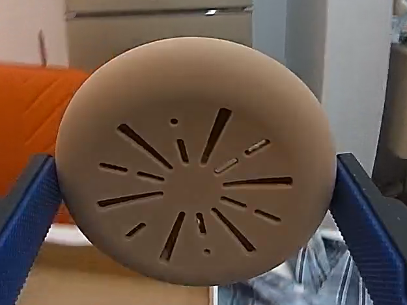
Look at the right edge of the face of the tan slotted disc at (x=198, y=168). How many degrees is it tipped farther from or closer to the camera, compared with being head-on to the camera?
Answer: Closer by 4°
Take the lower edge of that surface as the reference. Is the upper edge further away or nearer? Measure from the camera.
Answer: Nearer
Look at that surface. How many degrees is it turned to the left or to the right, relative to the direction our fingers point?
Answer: Left by 4°
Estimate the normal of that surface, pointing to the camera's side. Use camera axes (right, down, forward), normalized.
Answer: [-0.05, 0.42, -0.91]
